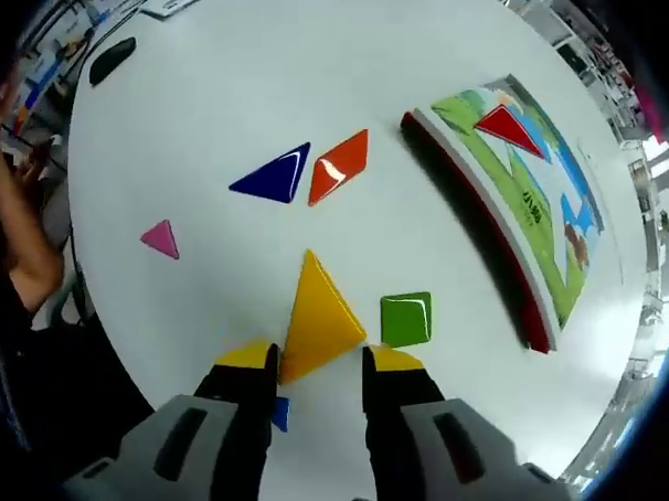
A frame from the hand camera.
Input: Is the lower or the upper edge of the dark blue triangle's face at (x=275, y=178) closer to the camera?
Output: lower
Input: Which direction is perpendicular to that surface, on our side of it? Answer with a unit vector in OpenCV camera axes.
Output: x=0.05, y=-0.10, z=-0.99
